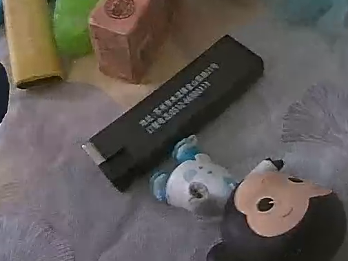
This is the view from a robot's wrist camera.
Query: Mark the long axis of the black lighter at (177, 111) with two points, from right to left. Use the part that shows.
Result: (250, 45) and (102, 173)
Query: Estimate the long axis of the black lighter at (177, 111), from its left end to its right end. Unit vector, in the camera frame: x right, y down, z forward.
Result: (0.72, -0.65, 0.22)
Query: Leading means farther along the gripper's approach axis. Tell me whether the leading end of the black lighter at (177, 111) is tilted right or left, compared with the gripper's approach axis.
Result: right
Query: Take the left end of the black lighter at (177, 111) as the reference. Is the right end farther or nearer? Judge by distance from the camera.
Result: farther
